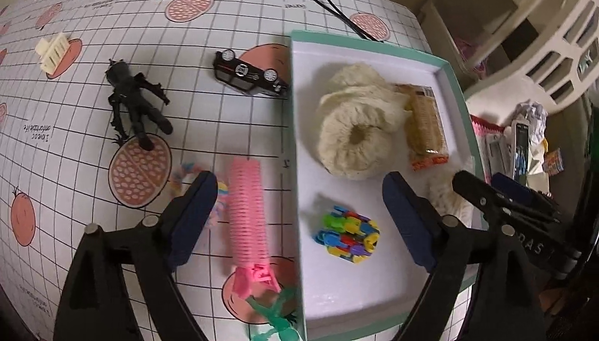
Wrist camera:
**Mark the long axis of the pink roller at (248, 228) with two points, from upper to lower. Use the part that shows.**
(245, 157) and (255, 298)

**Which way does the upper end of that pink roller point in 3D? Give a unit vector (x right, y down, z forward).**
[-0.09, -0.98, 0.20]

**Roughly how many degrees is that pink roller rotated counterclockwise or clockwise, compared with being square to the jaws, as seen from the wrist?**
counterclockwise by 7°

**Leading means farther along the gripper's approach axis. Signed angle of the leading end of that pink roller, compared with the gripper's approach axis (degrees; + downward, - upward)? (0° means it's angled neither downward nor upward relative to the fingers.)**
-49

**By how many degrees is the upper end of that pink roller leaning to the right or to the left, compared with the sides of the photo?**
to the left by 4°

